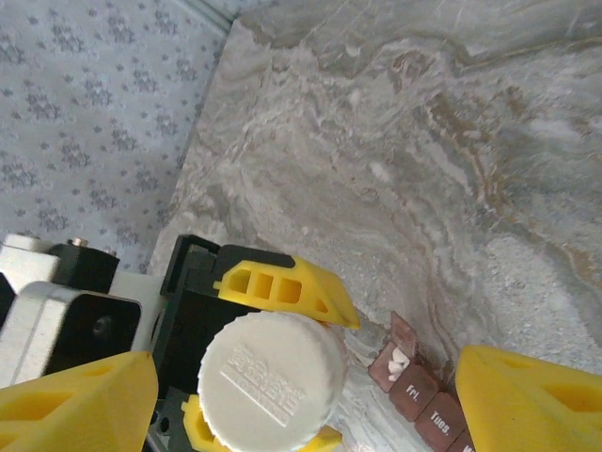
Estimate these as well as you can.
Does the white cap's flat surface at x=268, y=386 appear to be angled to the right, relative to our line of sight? No.
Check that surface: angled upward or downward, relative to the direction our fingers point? Up.
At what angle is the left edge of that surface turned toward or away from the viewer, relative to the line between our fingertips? 9 deg away.
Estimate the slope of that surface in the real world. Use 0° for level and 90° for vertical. 32 deg.
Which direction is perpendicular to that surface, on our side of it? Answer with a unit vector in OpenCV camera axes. [-0.16, -0.30, -0.94]
